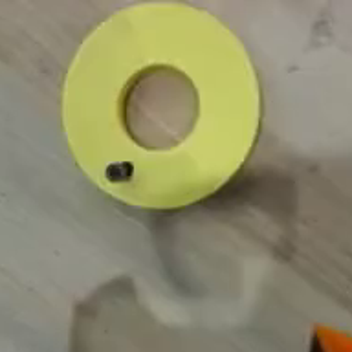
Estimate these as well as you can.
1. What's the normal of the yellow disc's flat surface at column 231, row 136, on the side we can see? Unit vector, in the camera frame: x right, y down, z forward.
(-0.11, -0.04, -0.99)
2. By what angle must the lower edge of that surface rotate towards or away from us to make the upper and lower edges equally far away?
Turn it 6° away from us
